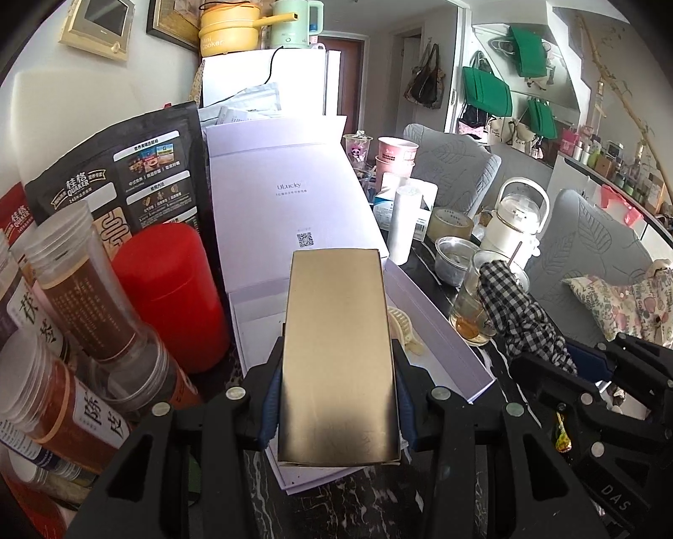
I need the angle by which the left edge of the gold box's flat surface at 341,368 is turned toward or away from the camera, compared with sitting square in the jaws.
Away from the camera by 2°
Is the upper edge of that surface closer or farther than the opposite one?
Farther
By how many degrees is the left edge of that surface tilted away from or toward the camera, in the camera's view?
0°
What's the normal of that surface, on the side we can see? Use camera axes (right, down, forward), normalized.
(-0.01, -0.61, -0.80)
